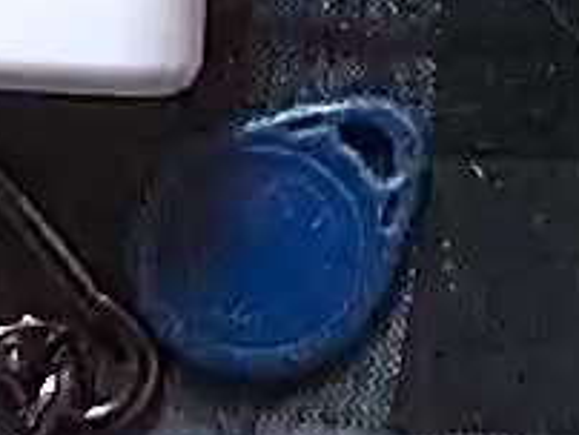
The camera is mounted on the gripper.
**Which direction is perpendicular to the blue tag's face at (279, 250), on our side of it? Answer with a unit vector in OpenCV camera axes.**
[0.01, 0.09, -1.00]

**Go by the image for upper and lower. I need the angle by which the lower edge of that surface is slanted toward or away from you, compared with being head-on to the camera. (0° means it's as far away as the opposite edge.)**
6 degrees away

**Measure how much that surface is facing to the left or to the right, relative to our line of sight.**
0 degrees

